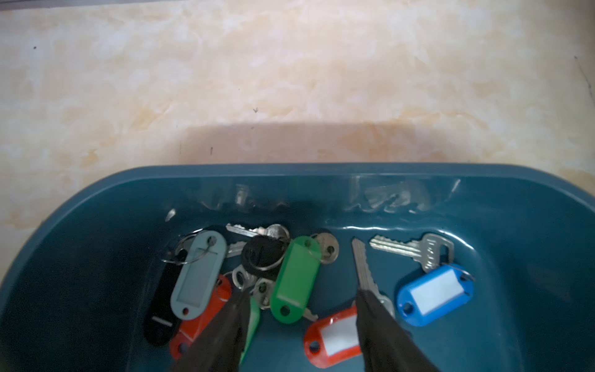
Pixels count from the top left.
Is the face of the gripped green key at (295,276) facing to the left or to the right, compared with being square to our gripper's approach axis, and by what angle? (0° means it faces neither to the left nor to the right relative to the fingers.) 4 deg right
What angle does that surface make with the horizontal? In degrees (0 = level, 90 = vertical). 6 deg
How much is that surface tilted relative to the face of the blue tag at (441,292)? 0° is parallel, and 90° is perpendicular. 4 deg
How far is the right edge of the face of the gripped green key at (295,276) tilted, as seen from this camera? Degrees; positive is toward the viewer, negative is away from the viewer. -2
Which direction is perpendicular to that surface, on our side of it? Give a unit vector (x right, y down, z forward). [0.04, -0.23, -0.97]
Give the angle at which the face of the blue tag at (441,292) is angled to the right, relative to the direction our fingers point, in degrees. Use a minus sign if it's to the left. 0
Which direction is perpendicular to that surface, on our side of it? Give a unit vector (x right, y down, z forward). [-0.02, -0.23, -0.97]
